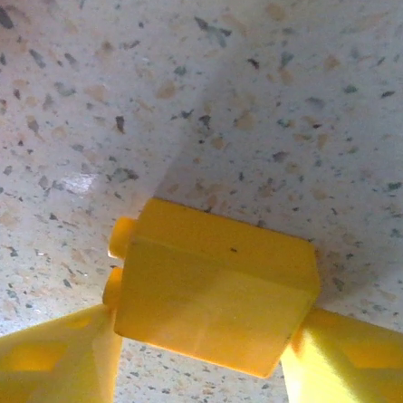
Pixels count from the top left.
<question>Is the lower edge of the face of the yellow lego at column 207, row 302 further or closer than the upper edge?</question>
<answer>Further</answer>
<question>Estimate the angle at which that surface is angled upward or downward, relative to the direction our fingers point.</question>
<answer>3 deg downward</answer>
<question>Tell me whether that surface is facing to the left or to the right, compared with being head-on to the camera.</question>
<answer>To the left</answer>
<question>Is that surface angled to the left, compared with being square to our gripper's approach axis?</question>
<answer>Yes</answer>
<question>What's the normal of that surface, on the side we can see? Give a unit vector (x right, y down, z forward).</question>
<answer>x=-0.15, y=0.51, z=-0.84</answer>
